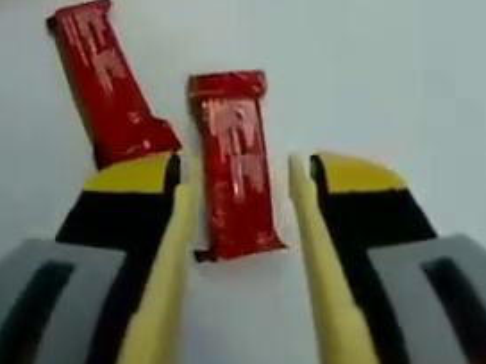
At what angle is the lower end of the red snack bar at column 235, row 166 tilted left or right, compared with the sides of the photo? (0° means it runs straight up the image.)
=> 7° right
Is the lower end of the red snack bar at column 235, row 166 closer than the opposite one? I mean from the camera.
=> yes
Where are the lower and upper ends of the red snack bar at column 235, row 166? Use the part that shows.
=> column 247, row 257 and column 225, row 73
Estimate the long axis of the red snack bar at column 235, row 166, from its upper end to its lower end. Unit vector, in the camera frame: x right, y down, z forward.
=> x=0.12, y=0.98, z=-0.14
